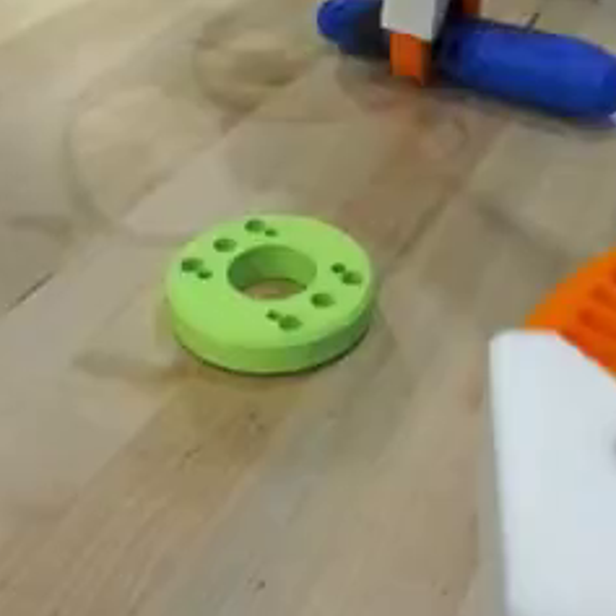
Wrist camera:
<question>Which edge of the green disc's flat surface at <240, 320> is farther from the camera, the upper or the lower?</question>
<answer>the upper edge</answer>
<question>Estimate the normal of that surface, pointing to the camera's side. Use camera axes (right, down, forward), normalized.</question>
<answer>x=-0.02, y=-0.74, z=-0.67</answer>
